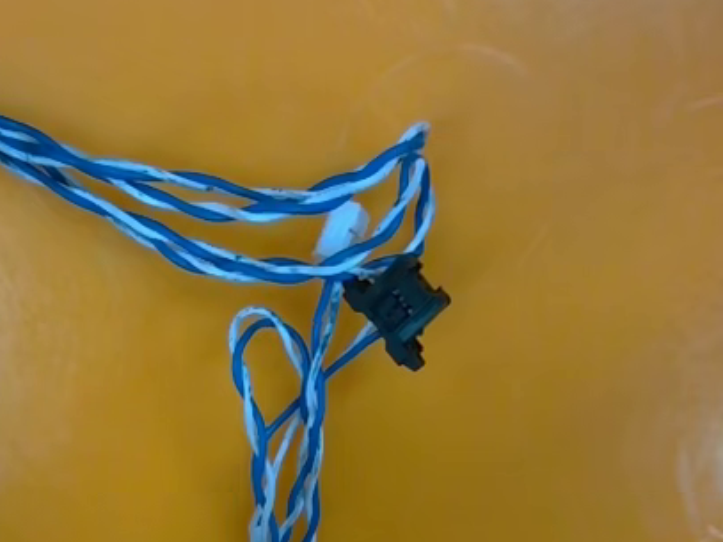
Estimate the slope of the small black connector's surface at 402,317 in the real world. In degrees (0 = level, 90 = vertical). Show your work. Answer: Normal (right, down, forward): (-0.26, 0.01, -0.96)
Up: (0.17, 0.10, -0.98)
Result: 25°
